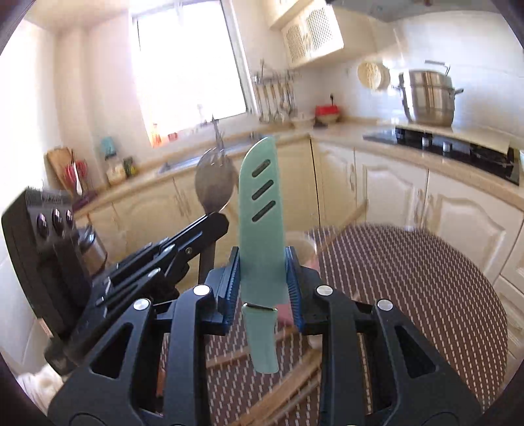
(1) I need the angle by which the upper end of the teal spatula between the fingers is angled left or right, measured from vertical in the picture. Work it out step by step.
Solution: Ends: upper (260,137); lower (263,373)
Result: left by 1°
